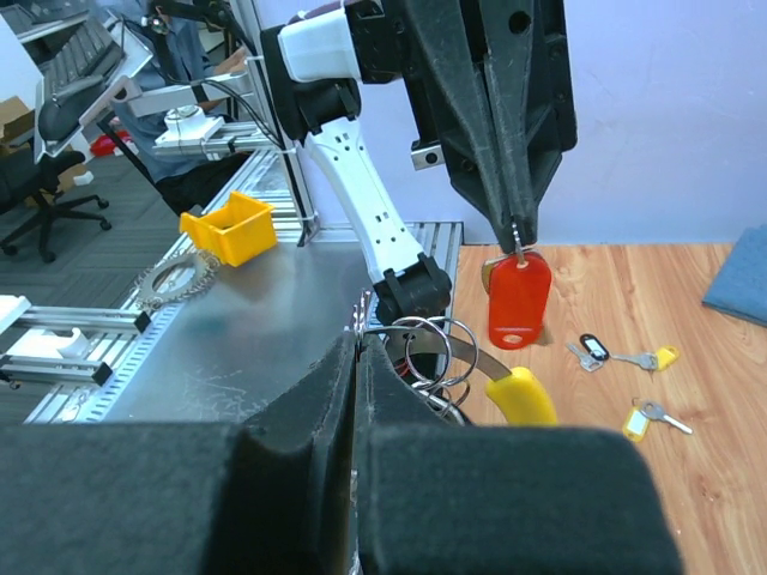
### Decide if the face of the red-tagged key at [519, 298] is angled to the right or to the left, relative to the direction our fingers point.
to the left

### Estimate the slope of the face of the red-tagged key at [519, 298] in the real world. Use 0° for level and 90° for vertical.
77°

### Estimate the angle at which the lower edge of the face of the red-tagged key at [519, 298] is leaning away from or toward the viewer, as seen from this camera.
31° away from the viewer

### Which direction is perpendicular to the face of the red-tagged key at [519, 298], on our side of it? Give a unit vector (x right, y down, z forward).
(-0.17, 0.49, -0.86)

